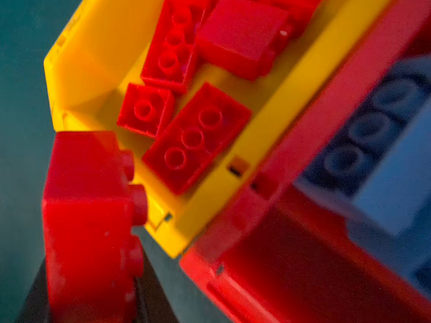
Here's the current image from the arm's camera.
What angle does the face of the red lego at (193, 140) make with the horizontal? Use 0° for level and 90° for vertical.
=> 4°
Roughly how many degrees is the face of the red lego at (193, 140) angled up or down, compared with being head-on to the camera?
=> 8° up
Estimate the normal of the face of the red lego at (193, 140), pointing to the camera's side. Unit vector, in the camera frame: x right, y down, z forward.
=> x=0.05, y=-0.07, z=-1.00
